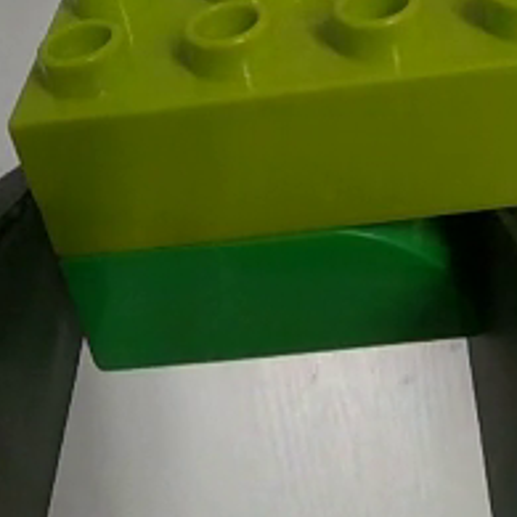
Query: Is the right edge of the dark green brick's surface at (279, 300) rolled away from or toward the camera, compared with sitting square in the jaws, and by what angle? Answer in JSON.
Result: {"direction": "away", "degrees": 2}
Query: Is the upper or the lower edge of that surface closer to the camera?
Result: The upper edge
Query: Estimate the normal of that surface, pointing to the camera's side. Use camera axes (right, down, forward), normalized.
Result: [-0.02, 0.73, -0.68]
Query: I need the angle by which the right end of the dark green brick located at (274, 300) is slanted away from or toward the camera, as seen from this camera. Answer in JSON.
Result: {"direction": "toward", "degrees": 7}
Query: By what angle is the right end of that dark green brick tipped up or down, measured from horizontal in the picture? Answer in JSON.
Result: {"direction": "up", "degrees": 5}
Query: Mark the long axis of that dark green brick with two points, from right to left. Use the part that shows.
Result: (479, 280) and (63, 319)
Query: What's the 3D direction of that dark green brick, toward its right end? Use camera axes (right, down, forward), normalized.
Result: [0.99, -0.09, -0.12]
